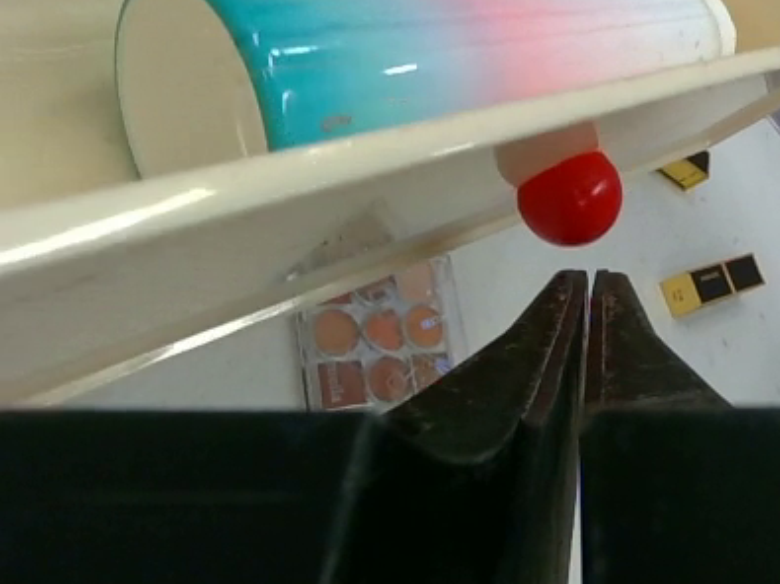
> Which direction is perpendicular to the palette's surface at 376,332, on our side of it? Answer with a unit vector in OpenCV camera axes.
(0.45, -0.30, -0.84)
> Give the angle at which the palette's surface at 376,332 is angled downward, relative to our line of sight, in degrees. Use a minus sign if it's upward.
-17
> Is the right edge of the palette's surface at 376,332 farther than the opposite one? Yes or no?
yes
